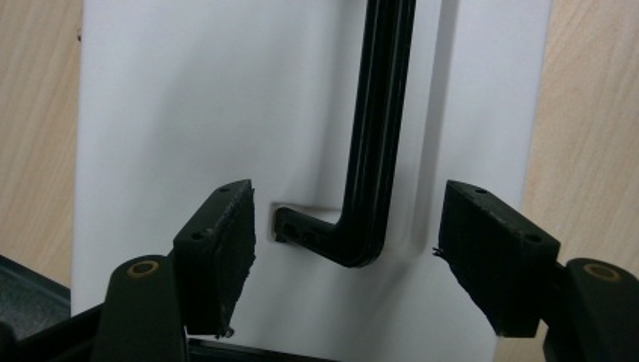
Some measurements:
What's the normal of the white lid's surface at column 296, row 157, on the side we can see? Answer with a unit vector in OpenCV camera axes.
(-0.03, 0.08, -1.00)
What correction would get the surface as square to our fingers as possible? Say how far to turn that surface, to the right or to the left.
Turn it to the right by 2 degrees.
